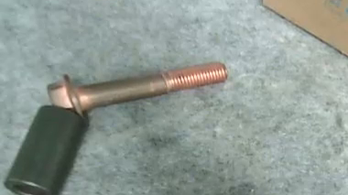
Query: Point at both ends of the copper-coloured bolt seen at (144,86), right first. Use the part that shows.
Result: (227,71) and (52,105)
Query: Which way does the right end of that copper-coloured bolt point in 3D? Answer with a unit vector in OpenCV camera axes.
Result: x=0.94, y=-0.24, z=0.26
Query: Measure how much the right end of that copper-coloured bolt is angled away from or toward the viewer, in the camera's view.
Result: Away by 12 degrees.
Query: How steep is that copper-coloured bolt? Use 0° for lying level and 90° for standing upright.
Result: 6 degrees.
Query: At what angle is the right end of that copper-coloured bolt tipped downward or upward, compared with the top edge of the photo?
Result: Up by 11 degrees.
